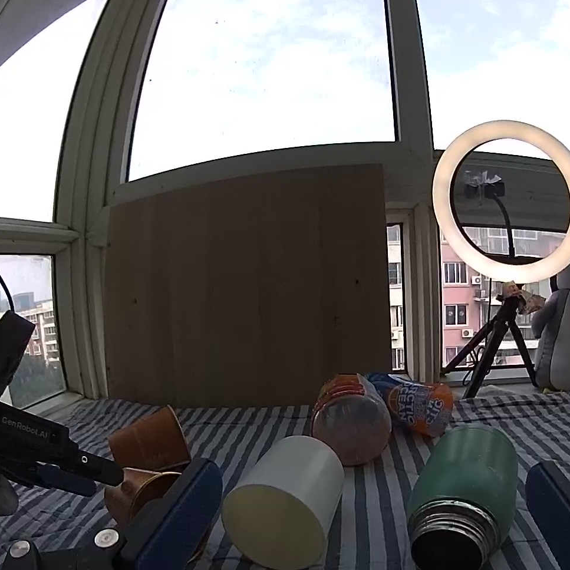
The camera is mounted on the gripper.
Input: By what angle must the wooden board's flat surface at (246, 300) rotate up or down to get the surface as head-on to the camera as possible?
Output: Turn it 5 deg down
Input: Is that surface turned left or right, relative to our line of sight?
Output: Left
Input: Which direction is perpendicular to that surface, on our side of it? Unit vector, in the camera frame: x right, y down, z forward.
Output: x=-0.23, y=-0.12, z=-0.96
